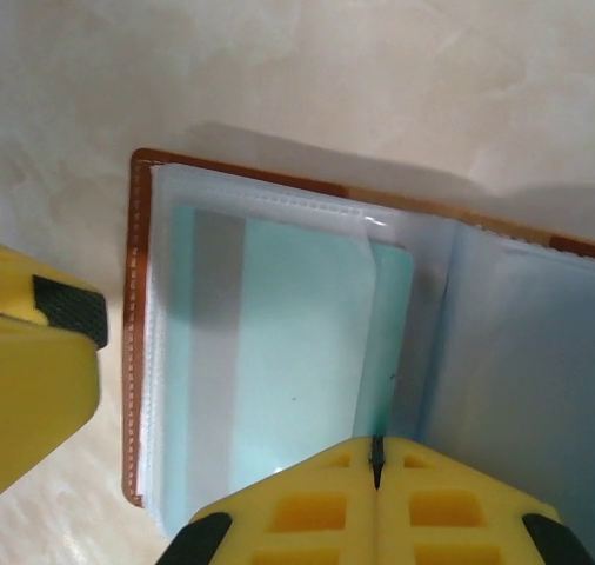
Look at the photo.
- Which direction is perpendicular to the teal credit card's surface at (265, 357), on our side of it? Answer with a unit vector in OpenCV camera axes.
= (-0.53, 0.15, -0.83)
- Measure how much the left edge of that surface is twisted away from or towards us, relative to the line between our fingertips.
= 23° away from us
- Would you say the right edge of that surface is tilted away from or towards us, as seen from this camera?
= Towards us
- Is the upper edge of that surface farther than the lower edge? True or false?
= False
